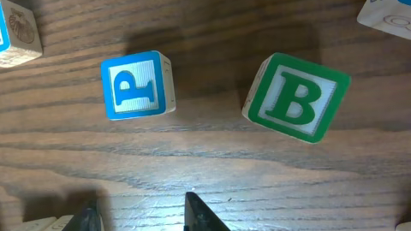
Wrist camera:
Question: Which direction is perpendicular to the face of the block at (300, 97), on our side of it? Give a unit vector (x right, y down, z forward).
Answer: [-0.06, 0.05, -1.00]

